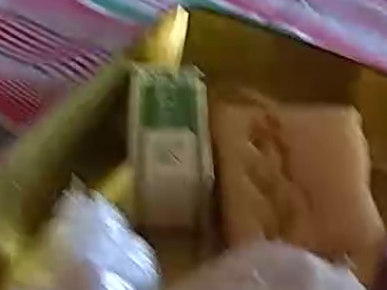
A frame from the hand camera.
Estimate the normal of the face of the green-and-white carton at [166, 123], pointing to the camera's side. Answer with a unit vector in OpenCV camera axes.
x=0.09, y=-0.75, z=-0.66
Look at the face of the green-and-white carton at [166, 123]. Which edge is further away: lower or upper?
Upper
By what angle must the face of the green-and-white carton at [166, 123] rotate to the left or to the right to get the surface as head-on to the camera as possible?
Turn it 5° left
